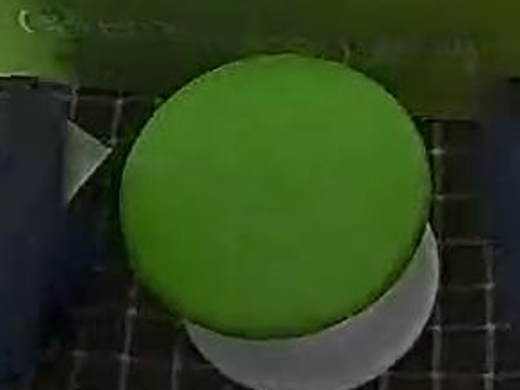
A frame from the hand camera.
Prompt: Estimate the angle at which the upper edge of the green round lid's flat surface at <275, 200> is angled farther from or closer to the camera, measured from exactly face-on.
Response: Farther from the camera by 20°

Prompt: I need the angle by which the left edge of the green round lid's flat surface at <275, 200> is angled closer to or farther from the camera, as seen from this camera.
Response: Farther from the camera by 7°

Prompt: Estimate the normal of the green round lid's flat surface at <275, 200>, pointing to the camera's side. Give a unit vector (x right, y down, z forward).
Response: x=-0.12, y=-0.35, z=-0.93

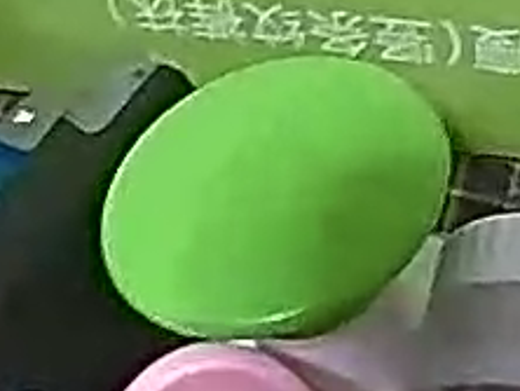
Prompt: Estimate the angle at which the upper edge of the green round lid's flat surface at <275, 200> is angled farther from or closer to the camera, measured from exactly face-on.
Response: Farther from the camera by 41°

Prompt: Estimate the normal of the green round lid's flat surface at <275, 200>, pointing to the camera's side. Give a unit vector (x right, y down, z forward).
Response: x=-0.29, y=-0.63, z=-0.72

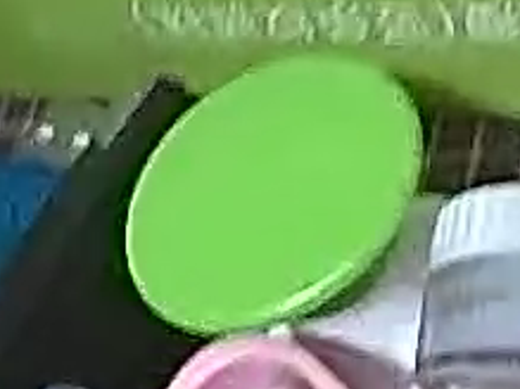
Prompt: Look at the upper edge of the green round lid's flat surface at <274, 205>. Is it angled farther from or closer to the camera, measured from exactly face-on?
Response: Farther from the camera

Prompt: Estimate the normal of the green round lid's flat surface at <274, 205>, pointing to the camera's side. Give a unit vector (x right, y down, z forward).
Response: x=-0.46, y=-0.54, z=-0.70

